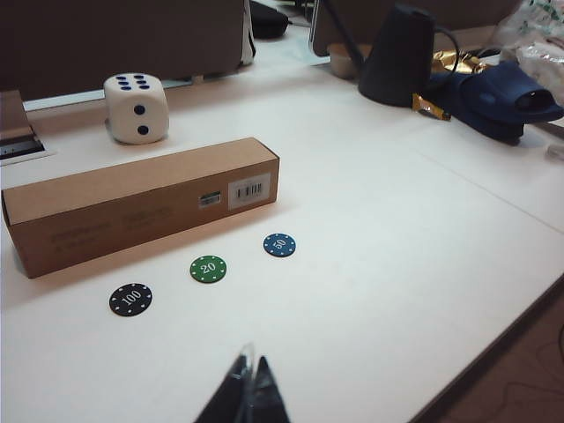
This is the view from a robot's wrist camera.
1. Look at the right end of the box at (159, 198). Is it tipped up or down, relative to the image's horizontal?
Up.
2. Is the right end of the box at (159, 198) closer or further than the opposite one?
Further.
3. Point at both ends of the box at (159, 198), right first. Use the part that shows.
(280, 164) and (12, 239)
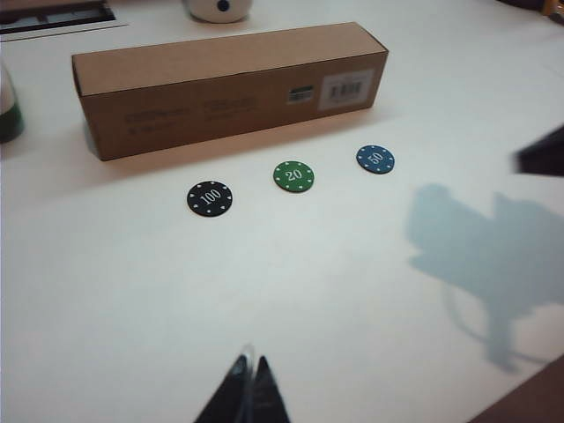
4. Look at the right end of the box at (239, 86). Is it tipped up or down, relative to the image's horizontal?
Up.
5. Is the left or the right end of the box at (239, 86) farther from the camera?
Right.
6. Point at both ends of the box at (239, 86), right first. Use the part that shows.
(388, 60) and (84, 112)
